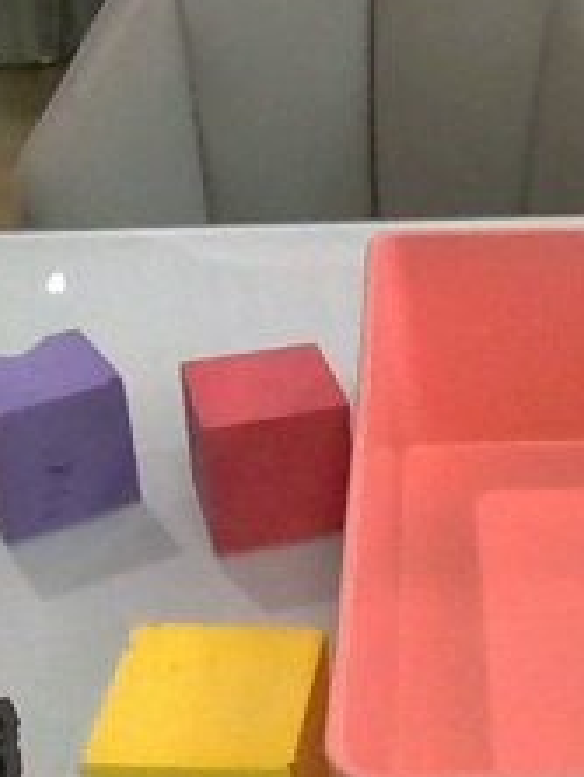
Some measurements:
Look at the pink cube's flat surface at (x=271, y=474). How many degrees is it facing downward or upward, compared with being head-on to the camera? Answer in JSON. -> {"direction": "down", "degrees": 33}
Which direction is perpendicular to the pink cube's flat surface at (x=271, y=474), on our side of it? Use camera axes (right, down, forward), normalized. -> [0.15, 0.49, -0.86]
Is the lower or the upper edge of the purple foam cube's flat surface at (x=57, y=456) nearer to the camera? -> the upper edge
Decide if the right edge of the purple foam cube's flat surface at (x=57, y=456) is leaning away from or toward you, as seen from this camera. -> away
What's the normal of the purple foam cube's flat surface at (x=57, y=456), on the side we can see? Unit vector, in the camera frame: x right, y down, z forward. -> [0.44, 0.43, -0.79]
